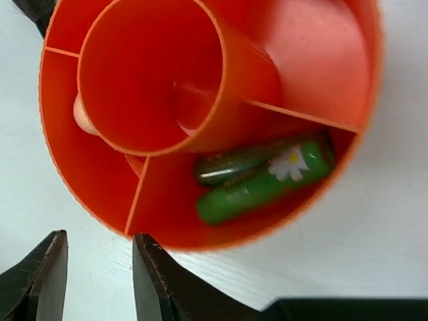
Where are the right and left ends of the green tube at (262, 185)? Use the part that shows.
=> (332, 149) and (200, 217)
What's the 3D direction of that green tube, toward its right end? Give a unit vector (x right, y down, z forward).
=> x=0.75, y=-0.48, z=-0.46
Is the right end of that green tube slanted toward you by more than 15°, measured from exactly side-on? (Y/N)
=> Y
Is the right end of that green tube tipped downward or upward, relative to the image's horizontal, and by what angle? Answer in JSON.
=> {"direction": "up", "degrees": 27}
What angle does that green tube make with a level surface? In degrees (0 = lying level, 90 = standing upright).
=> 11°
